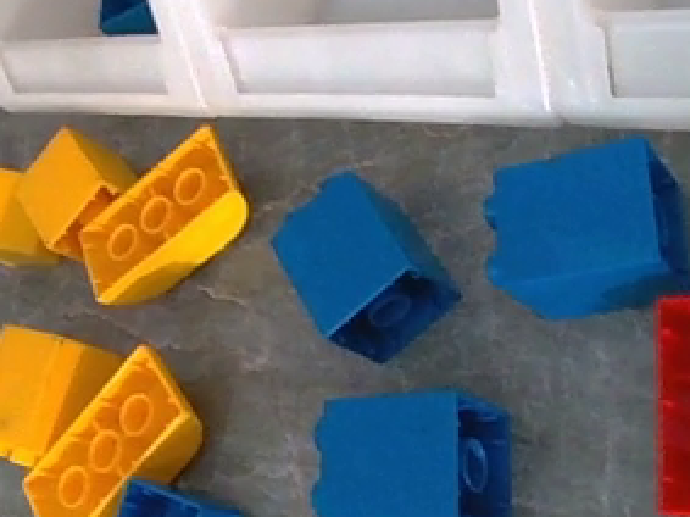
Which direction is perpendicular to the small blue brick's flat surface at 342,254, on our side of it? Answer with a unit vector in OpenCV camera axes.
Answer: (-0.54, -0.30, -0.79)
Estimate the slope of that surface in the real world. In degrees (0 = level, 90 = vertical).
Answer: 1 degree
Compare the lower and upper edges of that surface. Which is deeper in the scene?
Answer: upper
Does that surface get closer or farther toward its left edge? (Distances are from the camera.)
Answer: farther
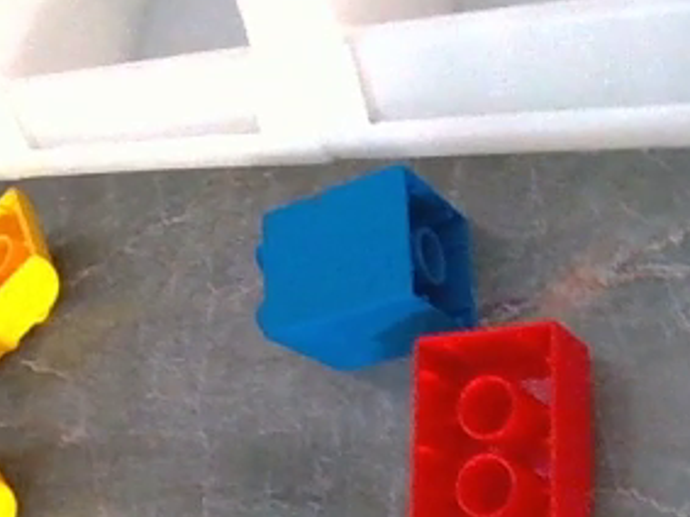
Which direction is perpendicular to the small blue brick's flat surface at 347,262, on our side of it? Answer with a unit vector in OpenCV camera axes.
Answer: (-0.54, -0.34, -0.77)
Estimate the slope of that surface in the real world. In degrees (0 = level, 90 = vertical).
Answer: 0 degrees
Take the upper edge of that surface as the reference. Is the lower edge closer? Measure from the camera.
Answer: yes
